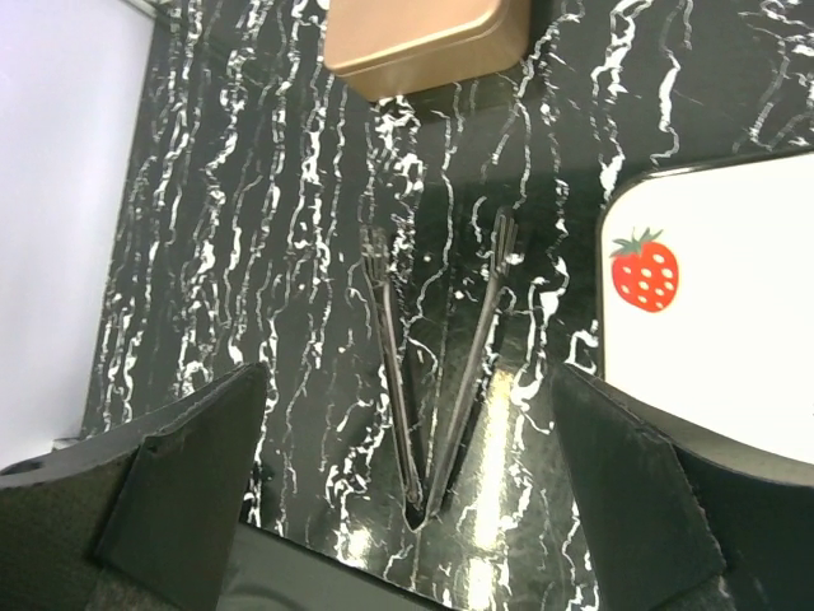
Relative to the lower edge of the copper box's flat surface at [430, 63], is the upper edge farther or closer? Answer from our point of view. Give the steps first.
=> Normal (right, down, forward): x=-0.08, y=0.99, z=-0.12
Result: closer
